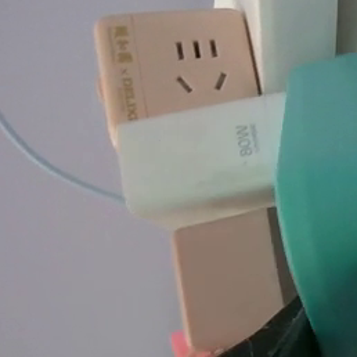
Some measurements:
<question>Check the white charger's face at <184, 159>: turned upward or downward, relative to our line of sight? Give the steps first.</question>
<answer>Normal (right, down, forward): x=-0.24, y=-0.38, z=-0.89
Result: Upward.</answer>
